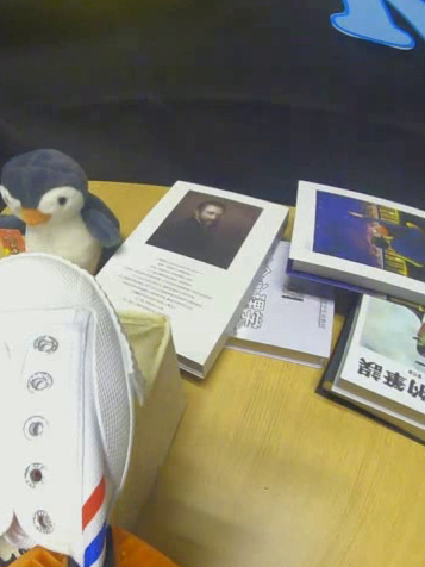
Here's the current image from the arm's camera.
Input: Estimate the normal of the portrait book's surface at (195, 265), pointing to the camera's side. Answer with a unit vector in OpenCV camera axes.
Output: [-0.04, -0.64, -0.77]
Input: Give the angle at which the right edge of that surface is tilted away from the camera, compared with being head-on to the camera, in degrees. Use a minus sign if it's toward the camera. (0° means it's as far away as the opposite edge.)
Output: -6
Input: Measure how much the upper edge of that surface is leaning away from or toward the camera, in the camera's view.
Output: 43° away
